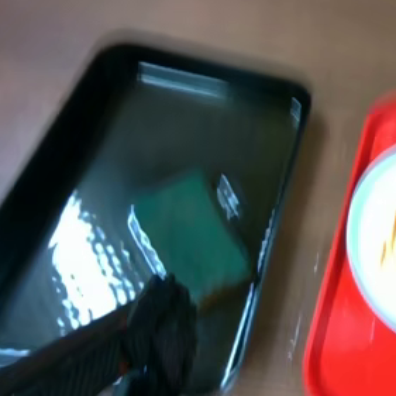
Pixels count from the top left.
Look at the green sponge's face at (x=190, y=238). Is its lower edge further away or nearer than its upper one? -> nearer
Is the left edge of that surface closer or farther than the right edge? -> farther
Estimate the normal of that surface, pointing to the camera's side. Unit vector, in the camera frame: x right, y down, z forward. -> (-0.22, -0.34, -0.92)
